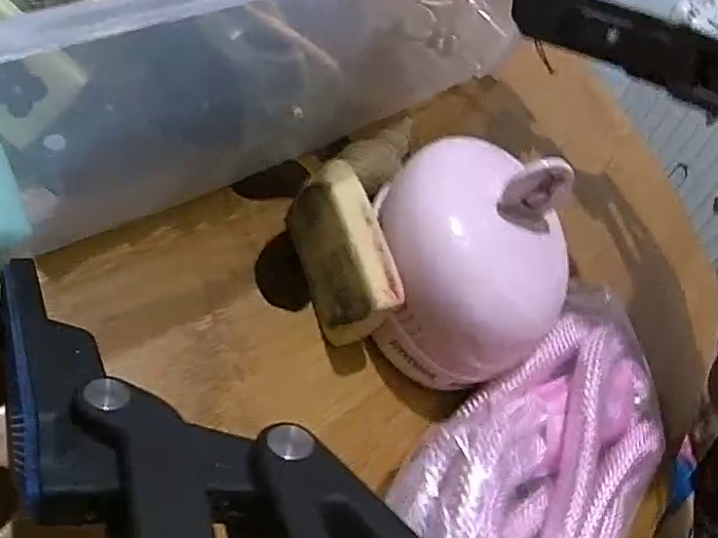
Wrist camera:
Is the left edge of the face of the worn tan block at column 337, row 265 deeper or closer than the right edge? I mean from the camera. Deeper
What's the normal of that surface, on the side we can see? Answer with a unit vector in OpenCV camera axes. (-0.75, 0.12, -0.65)
